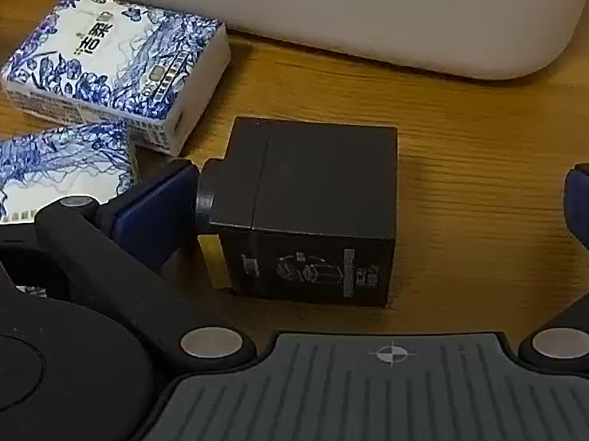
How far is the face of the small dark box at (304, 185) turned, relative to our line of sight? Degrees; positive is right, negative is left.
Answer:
-3
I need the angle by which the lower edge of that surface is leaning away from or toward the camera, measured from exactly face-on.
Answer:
38 degrees toward the camera.
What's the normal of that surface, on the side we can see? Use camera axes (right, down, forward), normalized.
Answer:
x=-0.06, y=-0.57, z=-0.82
